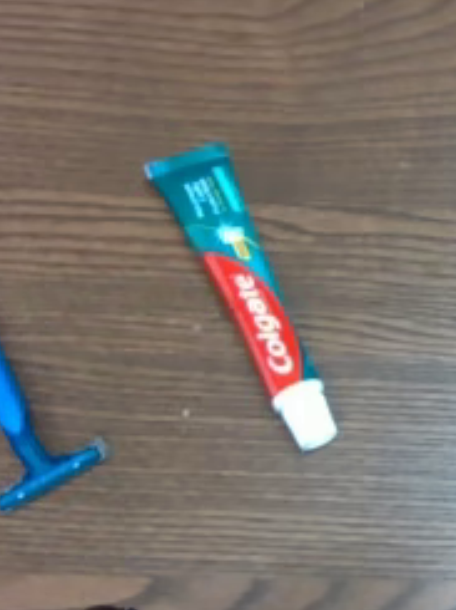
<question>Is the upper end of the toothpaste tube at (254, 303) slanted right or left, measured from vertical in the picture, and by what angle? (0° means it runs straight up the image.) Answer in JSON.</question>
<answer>{"direction": "left", "degrees": 24}</answer>
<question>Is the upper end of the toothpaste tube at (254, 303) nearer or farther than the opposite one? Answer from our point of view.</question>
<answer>farther</answer>
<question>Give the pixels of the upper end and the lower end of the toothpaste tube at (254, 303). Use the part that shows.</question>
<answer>(185, 150) and (319, 446)</answer>
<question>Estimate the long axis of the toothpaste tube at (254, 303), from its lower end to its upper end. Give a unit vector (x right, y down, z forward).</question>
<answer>[-0.34, -0.83, 0.44]</answer>
